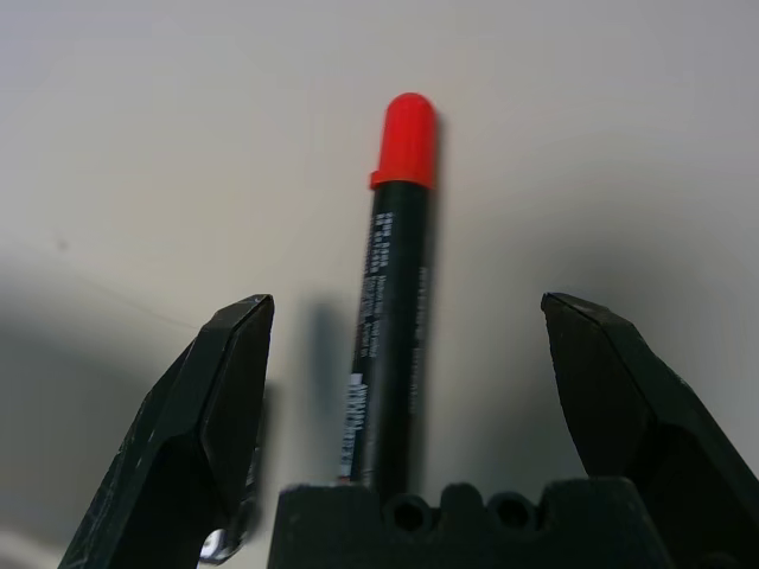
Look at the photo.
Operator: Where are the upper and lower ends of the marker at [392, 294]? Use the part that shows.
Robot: [415, 94] and [369, 498]
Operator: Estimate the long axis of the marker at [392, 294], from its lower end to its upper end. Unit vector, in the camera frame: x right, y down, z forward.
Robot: [0.12, -0.96, 0.25]
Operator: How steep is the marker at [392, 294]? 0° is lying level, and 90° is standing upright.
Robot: 1 degree
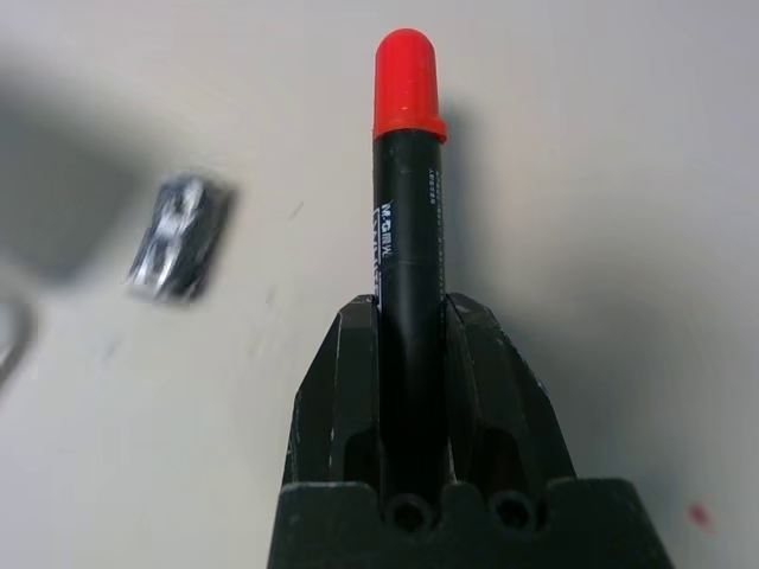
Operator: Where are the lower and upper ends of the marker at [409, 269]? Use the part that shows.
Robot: [412, 502] and [404, 29]
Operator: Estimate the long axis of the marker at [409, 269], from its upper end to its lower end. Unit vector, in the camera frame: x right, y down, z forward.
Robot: [0.00, 0.97, -0.22]
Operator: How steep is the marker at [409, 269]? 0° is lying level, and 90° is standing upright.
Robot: 1 degree
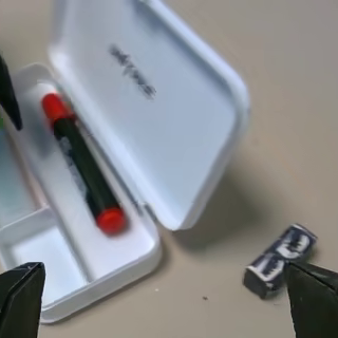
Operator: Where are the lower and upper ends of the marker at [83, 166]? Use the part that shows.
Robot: [116, 233] and [48, 94]
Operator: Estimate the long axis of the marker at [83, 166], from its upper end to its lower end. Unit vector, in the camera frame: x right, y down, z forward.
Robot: [0.44, 0.67, -0.60]
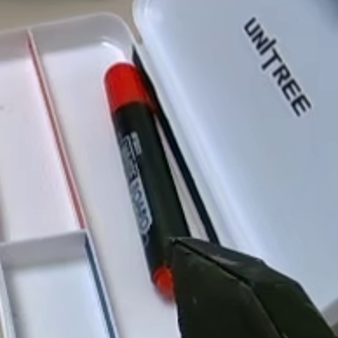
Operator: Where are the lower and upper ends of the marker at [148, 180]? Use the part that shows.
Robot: [175, 298] and [120, 63]
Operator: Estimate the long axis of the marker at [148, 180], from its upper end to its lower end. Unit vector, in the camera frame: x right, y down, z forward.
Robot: [0.19, 0.75, -0.63]
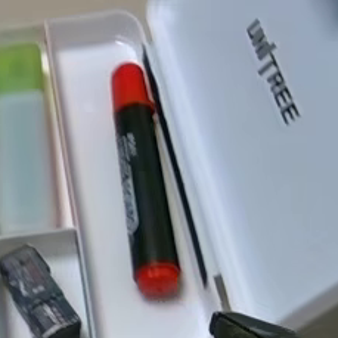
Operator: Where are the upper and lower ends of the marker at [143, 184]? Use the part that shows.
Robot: [125, 64] and [161, 298]
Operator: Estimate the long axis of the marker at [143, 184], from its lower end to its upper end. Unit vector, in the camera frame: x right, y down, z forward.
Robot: [-0.15, -0.74, 0.65]
